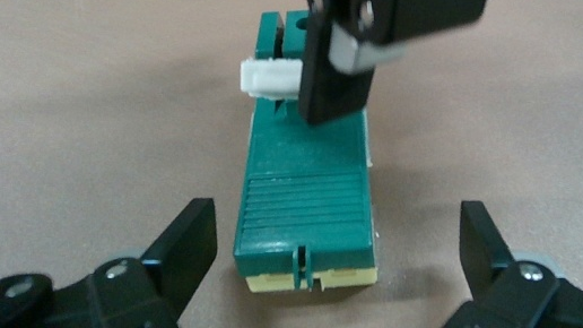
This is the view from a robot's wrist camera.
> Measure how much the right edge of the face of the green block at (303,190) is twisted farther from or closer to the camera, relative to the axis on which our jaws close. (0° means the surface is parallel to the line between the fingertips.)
0 degrees
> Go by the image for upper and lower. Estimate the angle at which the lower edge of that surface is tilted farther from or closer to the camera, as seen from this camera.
31 degrees closer
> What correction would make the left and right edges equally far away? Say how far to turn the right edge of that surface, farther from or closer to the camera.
Turn it 9 degrees farther from the camera
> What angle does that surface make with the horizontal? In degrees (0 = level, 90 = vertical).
2 degrees
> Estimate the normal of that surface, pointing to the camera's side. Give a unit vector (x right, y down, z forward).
[-0.15, -0.55, -0.82]
